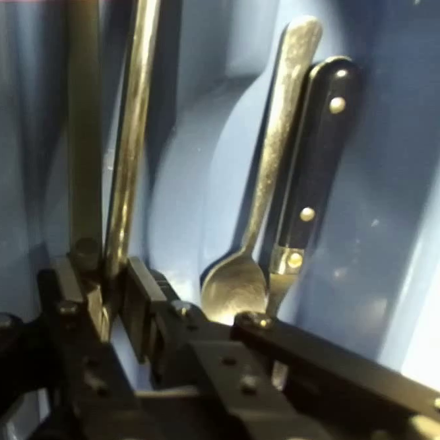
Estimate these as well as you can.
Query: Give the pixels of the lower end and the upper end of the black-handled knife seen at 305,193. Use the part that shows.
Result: 272,315 and 342,56
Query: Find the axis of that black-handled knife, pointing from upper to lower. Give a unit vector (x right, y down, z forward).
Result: (-0.16, 0.93, 0.33)
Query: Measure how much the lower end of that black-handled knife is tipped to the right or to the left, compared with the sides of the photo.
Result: 15° to the left
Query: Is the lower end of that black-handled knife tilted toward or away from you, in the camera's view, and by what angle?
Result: 16° away from me
